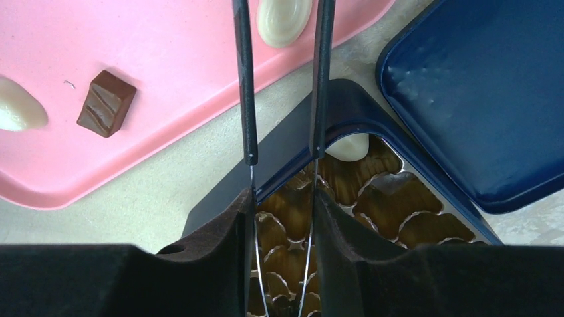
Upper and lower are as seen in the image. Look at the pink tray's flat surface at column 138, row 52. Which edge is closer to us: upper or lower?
the upper edge
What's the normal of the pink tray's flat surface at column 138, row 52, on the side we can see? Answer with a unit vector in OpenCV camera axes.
[0.01, 0.59, -0.81]
